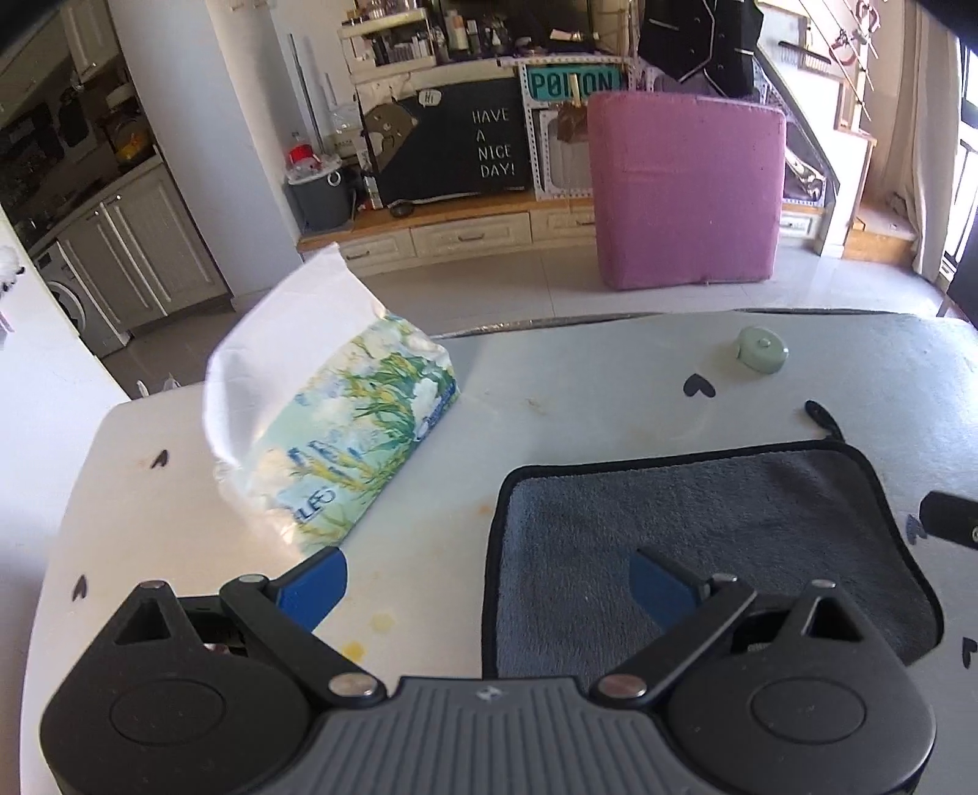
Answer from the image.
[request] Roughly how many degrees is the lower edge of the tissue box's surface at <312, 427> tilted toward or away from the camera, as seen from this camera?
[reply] 16 degrees toward
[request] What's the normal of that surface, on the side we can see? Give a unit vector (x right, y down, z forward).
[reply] x=0.43, y=-0.33, z=-0.84
